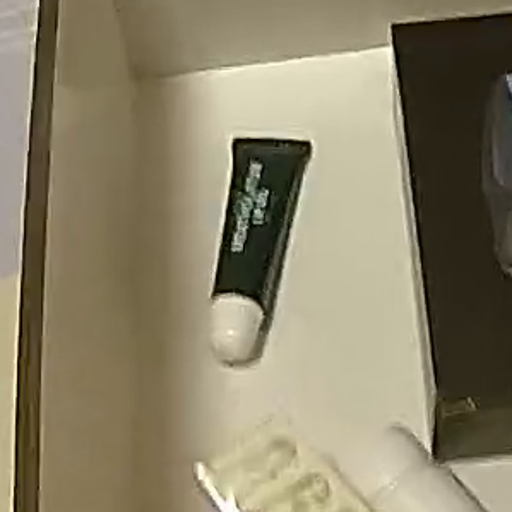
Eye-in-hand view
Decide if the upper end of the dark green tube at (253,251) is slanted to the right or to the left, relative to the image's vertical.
right
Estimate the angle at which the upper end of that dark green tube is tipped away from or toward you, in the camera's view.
34 degrees away
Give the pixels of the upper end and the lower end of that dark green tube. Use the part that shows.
(274,134) and (231,367)
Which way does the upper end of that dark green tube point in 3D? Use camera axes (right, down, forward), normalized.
x=0.15, y=-0.82, z=0.55
